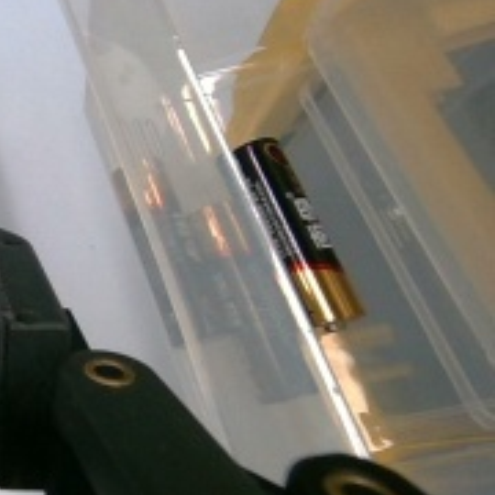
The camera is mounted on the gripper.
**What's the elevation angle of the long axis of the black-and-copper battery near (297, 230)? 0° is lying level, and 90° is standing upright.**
2°

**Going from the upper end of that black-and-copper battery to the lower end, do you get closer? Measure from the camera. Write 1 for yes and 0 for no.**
1

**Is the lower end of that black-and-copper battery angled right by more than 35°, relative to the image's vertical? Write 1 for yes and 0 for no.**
0

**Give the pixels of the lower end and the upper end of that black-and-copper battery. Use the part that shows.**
(345, 326) and (252, 141)

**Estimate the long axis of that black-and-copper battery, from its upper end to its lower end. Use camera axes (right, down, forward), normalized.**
x=0.37, y=0.91, z=-0.19

